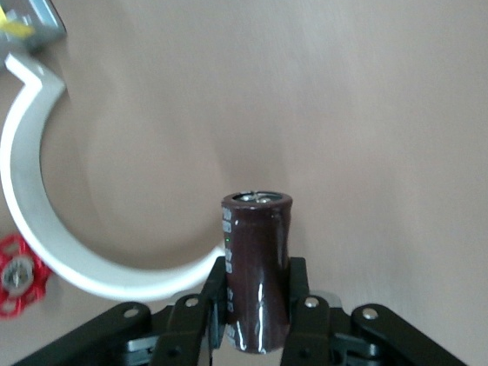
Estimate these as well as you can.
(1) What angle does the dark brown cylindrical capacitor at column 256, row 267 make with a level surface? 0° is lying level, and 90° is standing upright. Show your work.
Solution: Ends: upper column 257, row 191; lower column 254, row 353
Axis, lower to upper (right, down, forward): (0.01, -0.99, -0.13)
Up: (-0.20, 0.19, -0.96)
Result: 4 deg.
